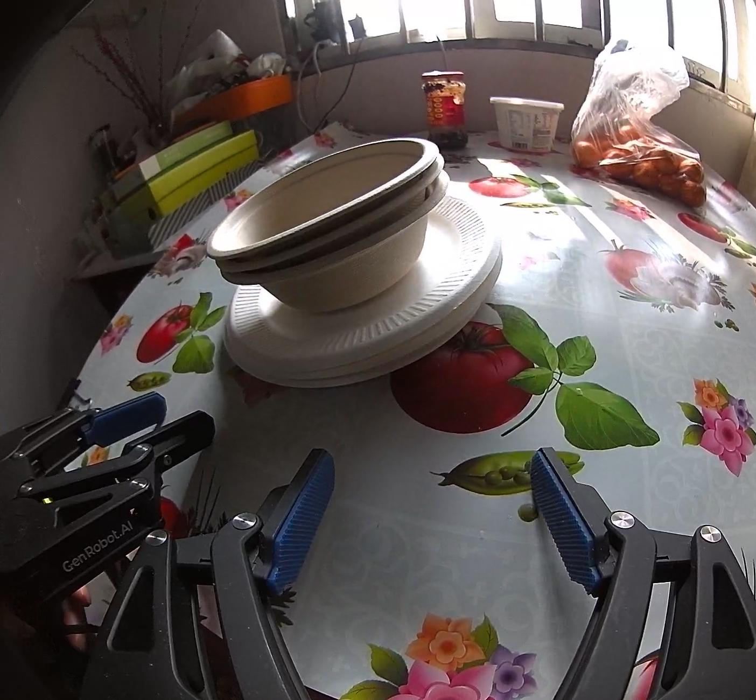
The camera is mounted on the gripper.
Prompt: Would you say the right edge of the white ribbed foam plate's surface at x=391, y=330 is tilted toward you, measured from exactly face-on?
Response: Yes

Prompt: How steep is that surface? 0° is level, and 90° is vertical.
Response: 11 deg

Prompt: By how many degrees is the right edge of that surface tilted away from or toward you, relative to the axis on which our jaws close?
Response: 15 deg toward

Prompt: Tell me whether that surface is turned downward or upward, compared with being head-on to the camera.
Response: Up

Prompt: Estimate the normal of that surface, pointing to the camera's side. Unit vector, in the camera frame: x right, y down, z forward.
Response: (-0.36, -0.71, -0.61)

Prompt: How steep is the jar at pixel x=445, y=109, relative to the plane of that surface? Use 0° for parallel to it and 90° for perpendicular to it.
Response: 79 deg

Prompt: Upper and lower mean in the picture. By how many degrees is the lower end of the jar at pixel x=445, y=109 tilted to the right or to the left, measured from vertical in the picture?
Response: 5 deg right

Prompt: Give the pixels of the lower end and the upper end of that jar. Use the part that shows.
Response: x=448, y=149 and x=441, y=70

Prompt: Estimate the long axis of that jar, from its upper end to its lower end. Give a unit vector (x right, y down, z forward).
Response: (0.20, 0.68, 0.71)

